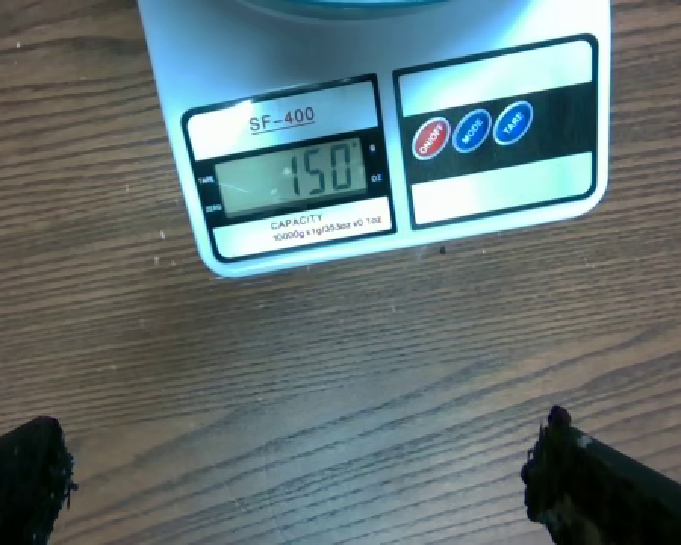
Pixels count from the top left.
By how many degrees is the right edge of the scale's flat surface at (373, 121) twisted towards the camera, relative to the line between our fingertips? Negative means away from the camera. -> -1
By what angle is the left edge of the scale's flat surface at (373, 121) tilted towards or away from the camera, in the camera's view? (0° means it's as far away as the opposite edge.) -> Towards the camera by 8 degrees
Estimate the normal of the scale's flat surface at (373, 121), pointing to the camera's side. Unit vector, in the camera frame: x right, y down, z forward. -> [0.07, 0.31, -0.95]
